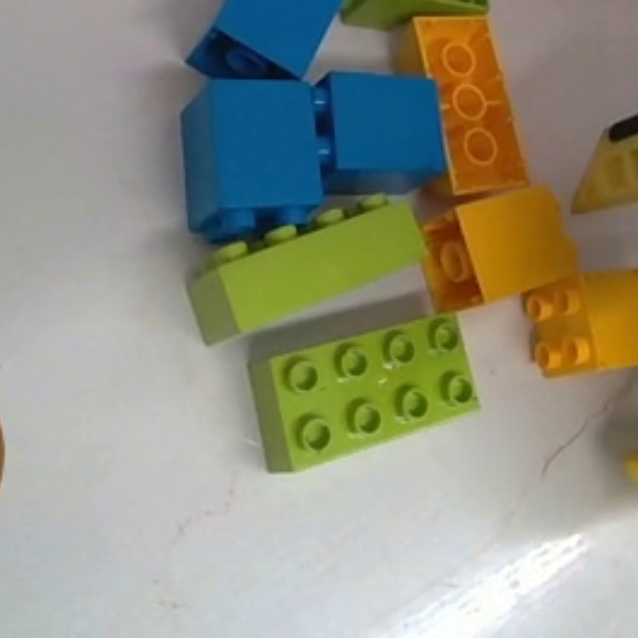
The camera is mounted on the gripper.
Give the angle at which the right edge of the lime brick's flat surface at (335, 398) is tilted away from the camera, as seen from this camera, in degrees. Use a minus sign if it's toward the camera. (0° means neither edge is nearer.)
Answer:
23
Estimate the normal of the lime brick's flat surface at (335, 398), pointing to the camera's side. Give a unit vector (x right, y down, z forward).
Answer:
(0.38, -0.12, -0.92)
